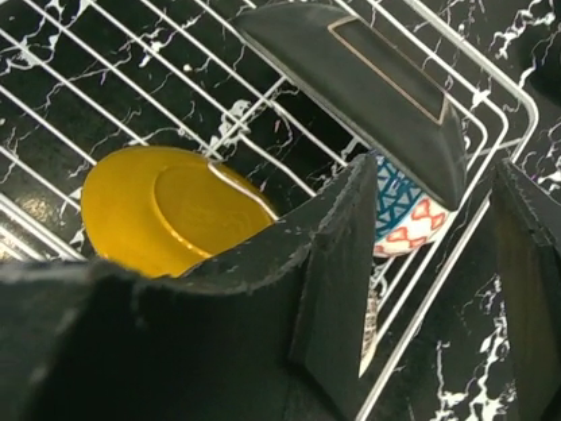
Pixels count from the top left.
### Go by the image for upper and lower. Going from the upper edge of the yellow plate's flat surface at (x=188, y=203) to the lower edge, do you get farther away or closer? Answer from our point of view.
closer

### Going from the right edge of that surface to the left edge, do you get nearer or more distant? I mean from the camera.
nearer

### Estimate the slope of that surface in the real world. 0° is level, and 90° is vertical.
40 degrees

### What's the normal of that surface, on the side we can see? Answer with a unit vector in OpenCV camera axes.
(0.54, -0.60, -0.59)

